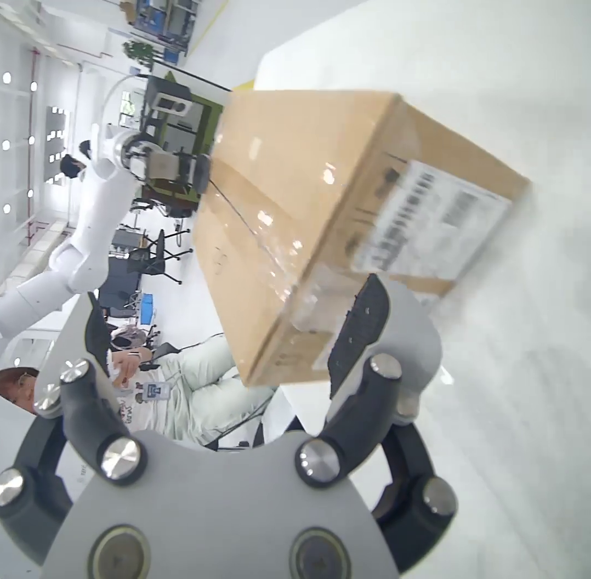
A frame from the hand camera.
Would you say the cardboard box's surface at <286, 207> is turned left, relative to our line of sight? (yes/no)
Yes.
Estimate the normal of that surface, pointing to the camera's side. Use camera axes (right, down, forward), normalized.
(-0.80, -0.07, -0.60)
